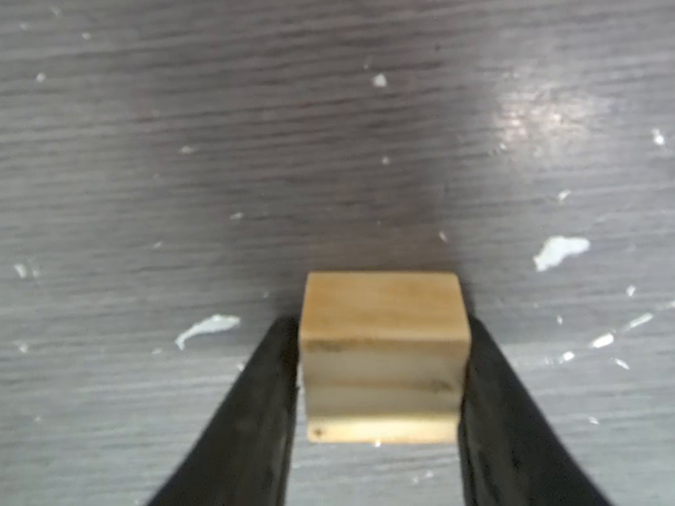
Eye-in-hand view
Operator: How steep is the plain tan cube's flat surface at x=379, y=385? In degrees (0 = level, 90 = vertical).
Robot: 5 degrees.
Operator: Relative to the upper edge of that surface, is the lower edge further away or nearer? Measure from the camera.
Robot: Further away.
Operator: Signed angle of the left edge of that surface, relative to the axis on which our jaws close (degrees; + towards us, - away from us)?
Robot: -1
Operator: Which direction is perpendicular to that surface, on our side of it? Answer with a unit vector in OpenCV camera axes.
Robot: x=-0.07, y=0.62, z=-0.78
